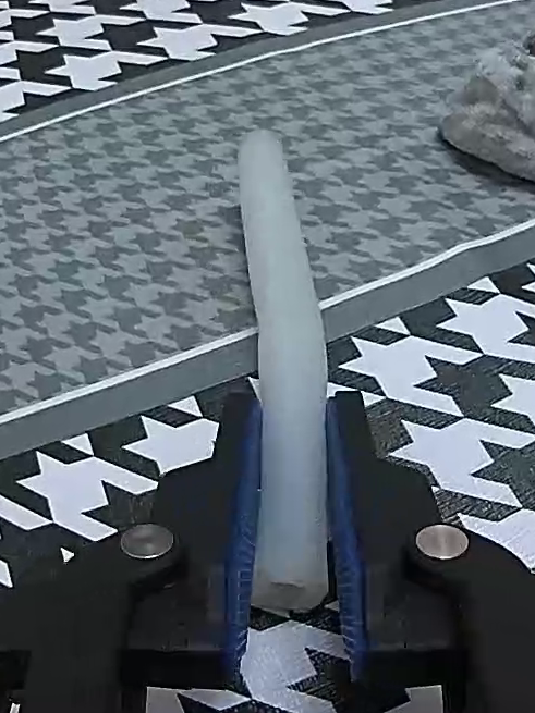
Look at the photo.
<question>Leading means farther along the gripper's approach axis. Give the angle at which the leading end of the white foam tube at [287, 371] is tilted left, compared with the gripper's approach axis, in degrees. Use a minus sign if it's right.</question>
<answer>5</answer>
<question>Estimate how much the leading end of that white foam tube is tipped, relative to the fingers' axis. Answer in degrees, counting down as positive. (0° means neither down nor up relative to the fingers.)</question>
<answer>-29</answer>
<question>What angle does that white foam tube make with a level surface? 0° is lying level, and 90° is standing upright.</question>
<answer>2 degrees</answer>
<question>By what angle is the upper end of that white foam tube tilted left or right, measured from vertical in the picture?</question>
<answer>5 degrees left</answer>
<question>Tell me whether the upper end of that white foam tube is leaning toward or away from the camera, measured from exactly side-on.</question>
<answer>away from the camera</answer>
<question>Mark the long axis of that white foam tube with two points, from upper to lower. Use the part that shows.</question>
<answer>[265, 130] and [309, 610]</answer>
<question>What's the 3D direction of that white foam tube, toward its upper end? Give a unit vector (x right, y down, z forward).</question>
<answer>x=-0.06, y=-0.81, z=0.58</answer>
